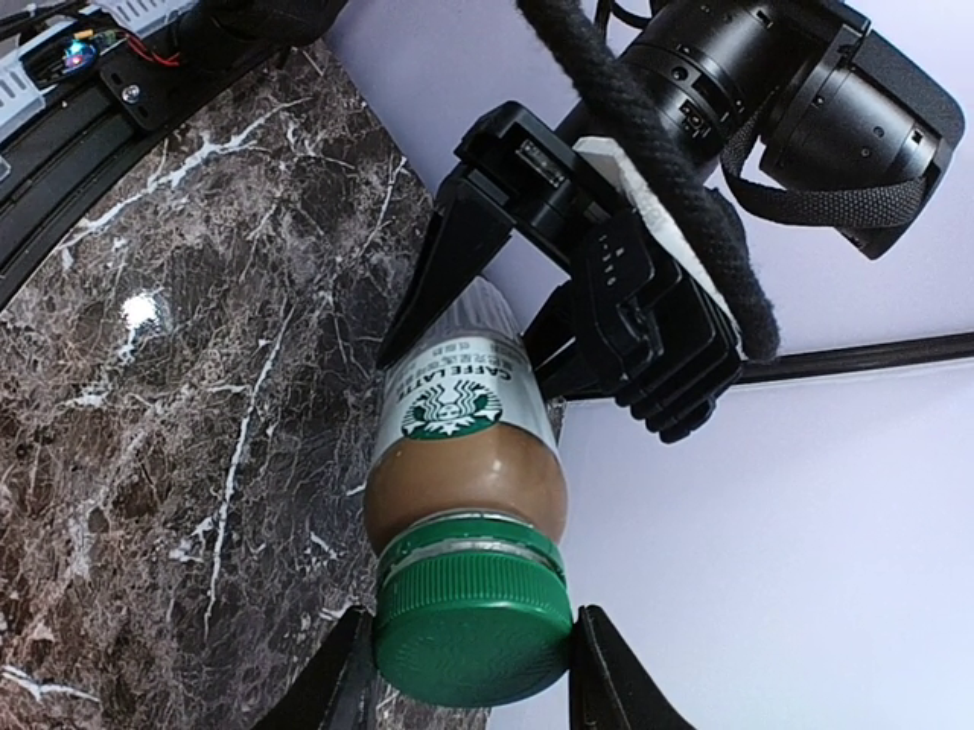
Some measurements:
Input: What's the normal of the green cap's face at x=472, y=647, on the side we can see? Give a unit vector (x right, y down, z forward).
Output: (0.02, 0.31, -0.95)
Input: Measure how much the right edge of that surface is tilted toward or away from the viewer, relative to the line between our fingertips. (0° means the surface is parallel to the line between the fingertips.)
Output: 0°.
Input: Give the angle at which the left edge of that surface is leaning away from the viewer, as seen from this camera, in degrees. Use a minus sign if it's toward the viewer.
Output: 0
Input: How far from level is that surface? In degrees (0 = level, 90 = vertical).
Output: 62°.
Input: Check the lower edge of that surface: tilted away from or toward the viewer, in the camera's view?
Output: Away from the viewer.
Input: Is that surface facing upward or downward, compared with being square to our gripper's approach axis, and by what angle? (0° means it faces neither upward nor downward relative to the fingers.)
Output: Upward by 7°.
